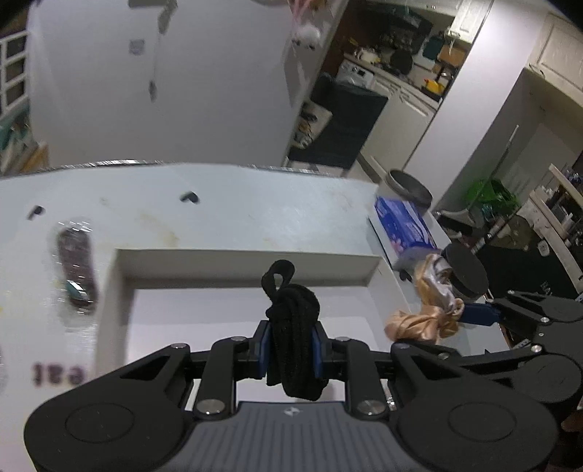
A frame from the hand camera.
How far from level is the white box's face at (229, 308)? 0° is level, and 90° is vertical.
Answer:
1°.
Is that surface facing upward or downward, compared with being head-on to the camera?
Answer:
Upward.
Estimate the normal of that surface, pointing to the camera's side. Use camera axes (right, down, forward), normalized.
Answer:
[0.29, -0.67, -0.68]
